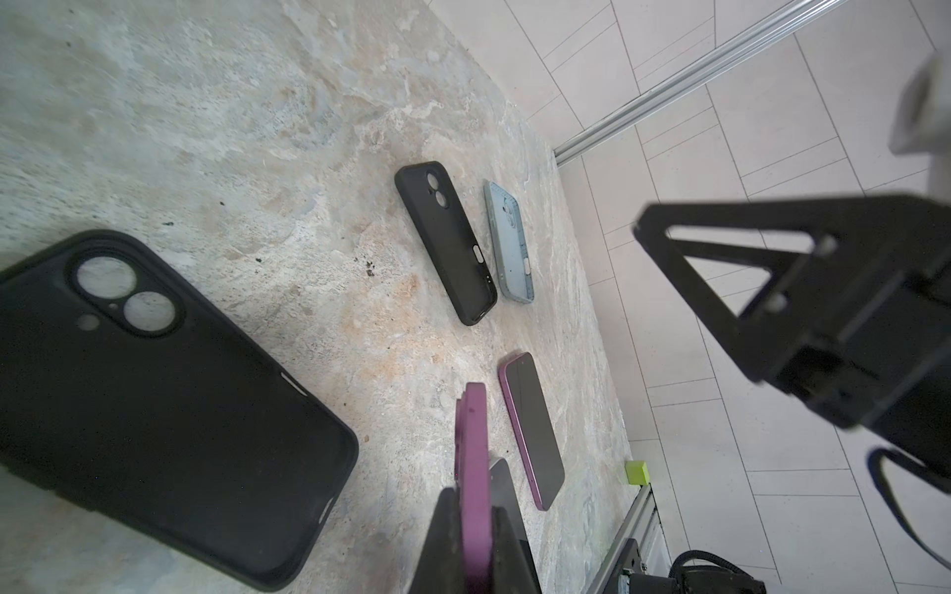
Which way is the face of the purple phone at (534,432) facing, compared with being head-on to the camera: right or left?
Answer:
right
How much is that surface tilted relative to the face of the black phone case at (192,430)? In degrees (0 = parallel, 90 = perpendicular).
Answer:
1°
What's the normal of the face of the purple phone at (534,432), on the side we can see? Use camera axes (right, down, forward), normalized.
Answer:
(0.79, -0.28, -0.54)
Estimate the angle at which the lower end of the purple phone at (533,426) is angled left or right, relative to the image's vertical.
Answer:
right by 15°
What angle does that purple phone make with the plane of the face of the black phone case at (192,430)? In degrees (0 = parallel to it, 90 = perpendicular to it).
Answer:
1°
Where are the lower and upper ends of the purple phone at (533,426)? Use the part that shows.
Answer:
(554,508) and (513,356)
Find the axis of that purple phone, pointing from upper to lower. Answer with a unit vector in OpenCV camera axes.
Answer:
(0.28, 0.96, -0.10)
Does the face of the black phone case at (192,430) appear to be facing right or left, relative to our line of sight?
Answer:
right
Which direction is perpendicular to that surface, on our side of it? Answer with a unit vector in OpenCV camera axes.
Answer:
(0.80, -0.29, -0.53)
